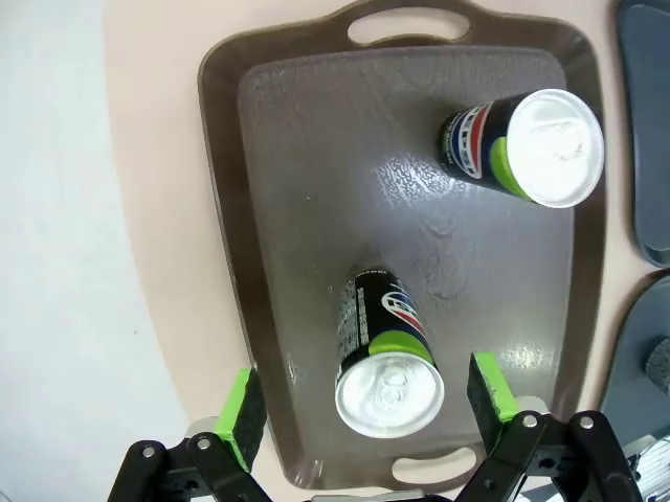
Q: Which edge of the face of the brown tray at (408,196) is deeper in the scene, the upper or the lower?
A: The lower edge.
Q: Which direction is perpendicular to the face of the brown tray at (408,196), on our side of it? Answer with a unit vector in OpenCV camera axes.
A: x=-0.01, y=0.28, z=-0.96
